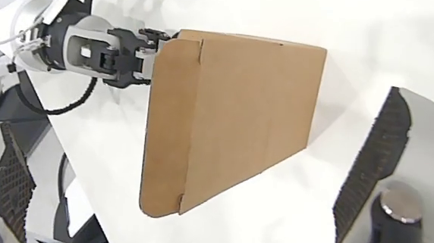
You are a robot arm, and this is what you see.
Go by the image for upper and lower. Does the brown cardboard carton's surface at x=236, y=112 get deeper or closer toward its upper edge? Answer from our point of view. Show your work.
Normal (right, down, forward): (0.81, 0.24, -0.54)
Result: closer
